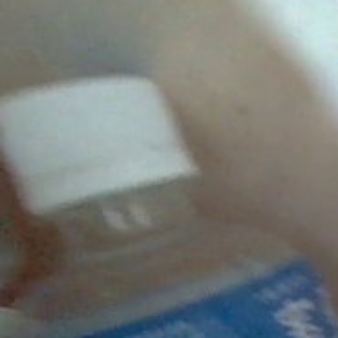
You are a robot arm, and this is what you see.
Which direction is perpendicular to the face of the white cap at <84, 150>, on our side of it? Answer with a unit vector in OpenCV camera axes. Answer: (-0.06, 0.14, -0.99)
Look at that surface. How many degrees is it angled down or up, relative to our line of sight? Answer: down by 7°
